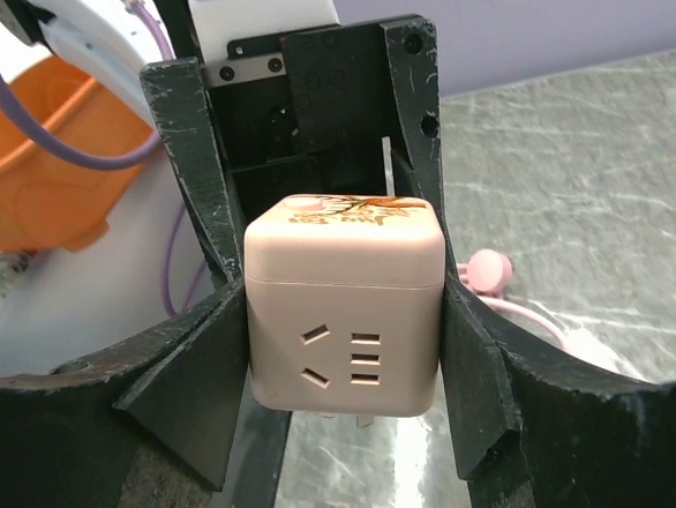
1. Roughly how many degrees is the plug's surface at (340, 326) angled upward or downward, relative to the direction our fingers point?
Upward by 36°
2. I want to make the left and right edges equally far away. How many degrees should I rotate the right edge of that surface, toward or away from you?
Turn it away from me by 8°
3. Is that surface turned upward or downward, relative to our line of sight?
Downward
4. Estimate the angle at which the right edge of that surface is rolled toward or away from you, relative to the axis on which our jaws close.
Toward me by 4°
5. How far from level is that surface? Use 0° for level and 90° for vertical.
56°
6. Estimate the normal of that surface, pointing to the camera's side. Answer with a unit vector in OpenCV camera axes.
(-0.13, 0.29, -0.95)
